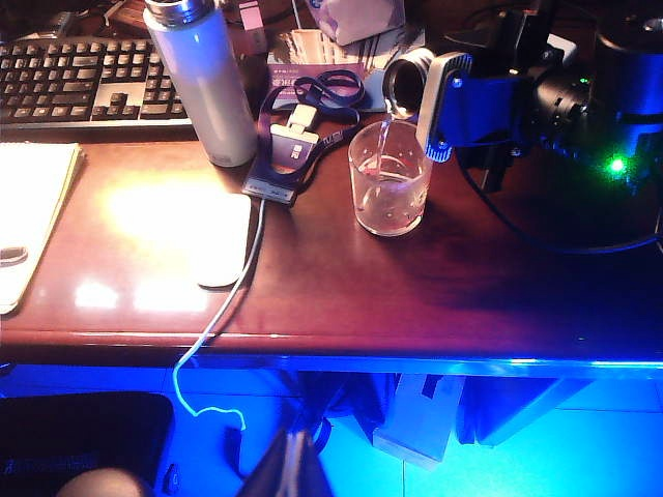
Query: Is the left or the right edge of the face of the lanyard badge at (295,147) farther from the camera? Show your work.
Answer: Normal (right, down, forward): [-0.09, -0.47, -0.88]
Result: The left edge
